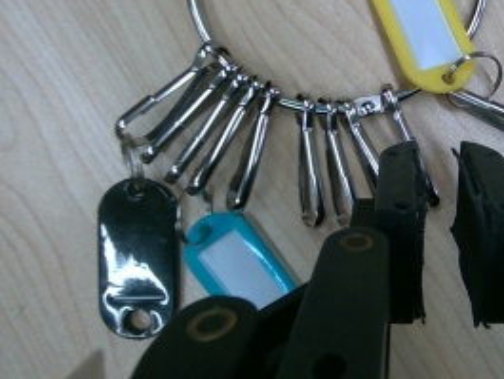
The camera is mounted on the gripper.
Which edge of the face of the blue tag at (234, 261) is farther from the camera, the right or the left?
the left edge

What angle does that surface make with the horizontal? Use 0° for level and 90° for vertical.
3°

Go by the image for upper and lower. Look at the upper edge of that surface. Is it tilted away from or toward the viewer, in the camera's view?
toward the viewer

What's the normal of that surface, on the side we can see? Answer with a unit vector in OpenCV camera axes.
[-0.33, 0.08, -0.94]

